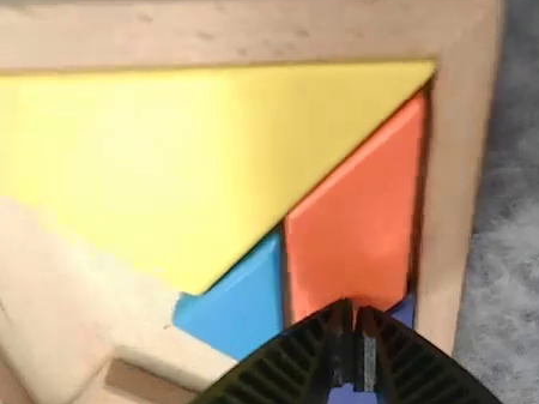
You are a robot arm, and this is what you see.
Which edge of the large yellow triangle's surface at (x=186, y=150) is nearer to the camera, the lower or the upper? upper
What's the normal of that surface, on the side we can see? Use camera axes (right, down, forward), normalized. [-0.07, 0.56, -0.83]
